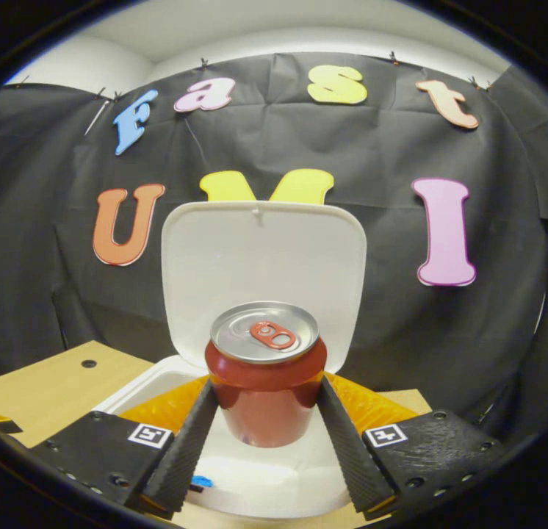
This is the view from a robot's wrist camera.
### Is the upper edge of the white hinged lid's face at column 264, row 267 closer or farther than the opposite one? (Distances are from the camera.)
closer

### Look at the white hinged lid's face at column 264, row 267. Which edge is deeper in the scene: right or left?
left

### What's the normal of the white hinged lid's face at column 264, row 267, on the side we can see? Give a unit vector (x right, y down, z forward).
(-0.14, 0.16, -0.98)

